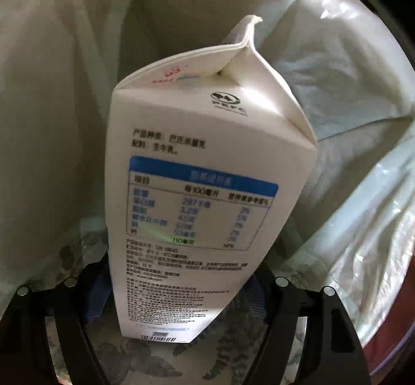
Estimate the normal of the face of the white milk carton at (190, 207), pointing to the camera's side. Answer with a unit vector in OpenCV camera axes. (0.14, 0.44, -0.89)
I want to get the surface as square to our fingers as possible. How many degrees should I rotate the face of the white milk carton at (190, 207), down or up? Turn it 13° up
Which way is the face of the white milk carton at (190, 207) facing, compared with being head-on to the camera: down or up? Down
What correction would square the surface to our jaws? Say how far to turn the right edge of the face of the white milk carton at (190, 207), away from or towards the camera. Turn it 1° away from the camera
